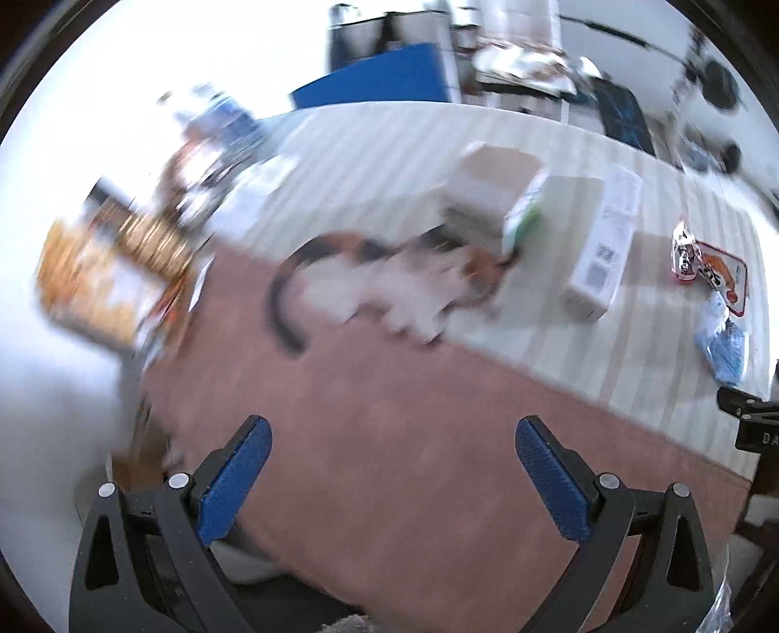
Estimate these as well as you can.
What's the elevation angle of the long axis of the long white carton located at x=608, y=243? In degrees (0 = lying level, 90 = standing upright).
3°
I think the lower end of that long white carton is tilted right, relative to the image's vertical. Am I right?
no
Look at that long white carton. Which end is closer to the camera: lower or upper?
the lower end
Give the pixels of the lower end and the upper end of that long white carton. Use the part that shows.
x=581, y=317 and x=626, y=168
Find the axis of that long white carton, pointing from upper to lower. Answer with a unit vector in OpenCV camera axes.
x=-0.55, y=0.83, z=-0.11
